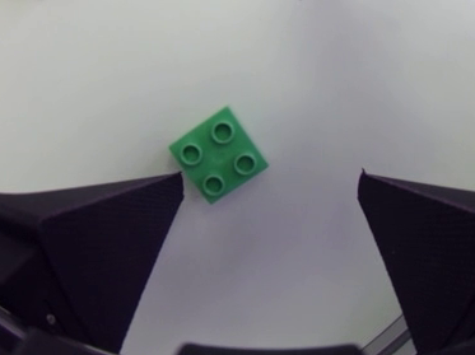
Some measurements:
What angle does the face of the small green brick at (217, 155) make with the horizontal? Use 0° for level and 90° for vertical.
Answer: 2°
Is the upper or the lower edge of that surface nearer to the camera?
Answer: upper
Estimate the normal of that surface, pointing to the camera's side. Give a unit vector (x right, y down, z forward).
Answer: x=-0.03, y=0.29, z=-0.96
